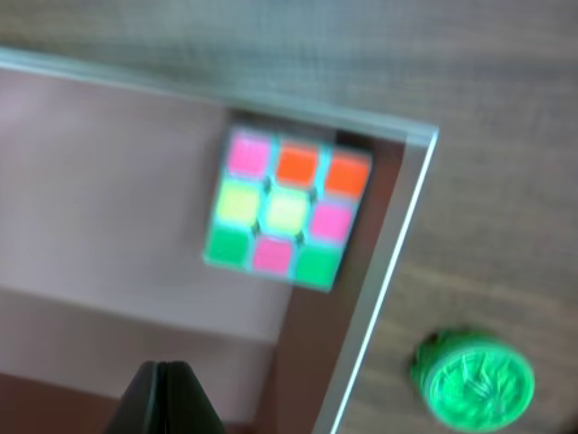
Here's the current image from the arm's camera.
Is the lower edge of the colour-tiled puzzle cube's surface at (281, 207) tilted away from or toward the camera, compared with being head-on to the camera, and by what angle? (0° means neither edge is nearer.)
15 degrees away
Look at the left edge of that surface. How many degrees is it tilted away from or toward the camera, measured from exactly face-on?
7 degrees toward
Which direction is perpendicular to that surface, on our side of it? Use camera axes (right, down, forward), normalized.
[0.14, 0.28, -0.95]
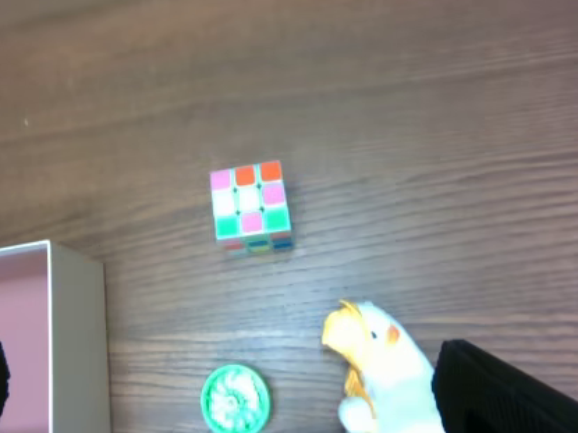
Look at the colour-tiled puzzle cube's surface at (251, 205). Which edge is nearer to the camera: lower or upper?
lower
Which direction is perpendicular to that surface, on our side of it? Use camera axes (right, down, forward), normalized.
[-0.06, -0.28, -0.96]
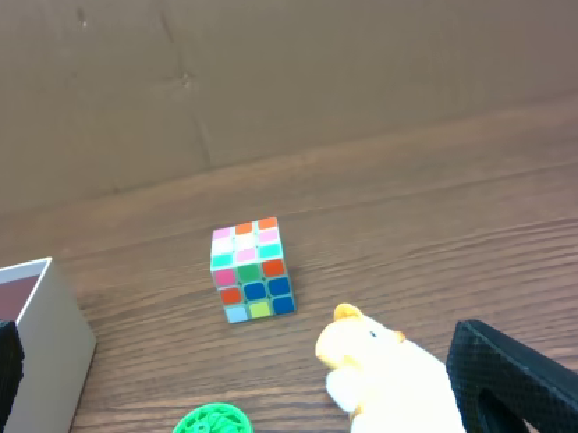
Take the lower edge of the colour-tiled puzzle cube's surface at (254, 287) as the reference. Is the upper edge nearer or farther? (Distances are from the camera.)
nearer
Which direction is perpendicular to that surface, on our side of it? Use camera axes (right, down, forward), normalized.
[0.10, 0.51, -0.85]
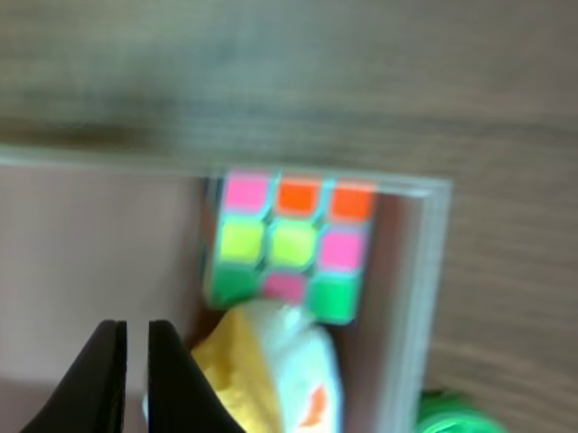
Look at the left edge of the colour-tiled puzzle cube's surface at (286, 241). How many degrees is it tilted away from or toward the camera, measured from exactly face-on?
13 degrees toward
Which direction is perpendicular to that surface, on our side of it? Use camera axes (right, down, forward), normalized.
[0.23, 0.21, -0.95]
